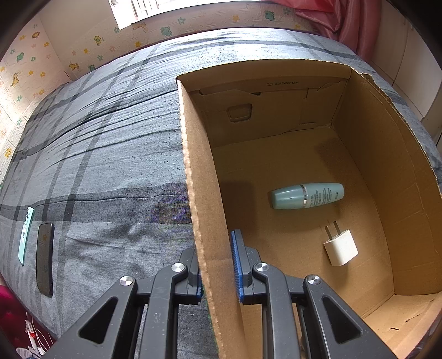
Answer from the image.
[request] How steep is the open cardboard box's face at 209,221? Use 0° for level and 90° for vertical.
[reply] 75 degrees
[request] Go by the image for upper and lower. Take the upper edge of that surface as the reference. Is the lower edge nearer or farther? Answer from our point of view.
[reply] nearer
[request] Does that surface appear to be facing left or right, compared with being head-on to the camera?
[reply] right
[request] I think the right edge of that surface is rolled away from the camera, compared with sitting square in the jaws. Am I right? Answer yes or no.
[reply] yes
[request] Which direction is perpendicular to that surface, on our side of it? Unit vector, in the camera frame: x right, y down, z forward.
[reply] x=0.92, y=-0.33, z=-0.22
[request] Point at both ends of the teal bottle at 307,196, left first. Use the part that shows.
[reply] 269,200 and 344,191
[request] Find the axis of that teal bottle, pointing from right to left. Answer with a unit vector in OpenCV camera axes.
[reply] x=-0.99, y=0.10, z=0.07
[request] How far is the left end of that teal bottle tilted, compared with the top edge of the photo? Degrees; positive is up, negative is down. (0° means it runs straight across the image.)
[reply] -7
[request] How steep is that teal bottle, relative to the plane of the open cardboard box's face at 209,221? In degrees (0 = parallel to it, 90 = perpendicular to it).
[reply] 73 degrees
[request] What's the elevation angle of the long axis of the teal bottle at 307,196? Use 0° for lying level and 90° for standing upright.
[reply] 0 degrees
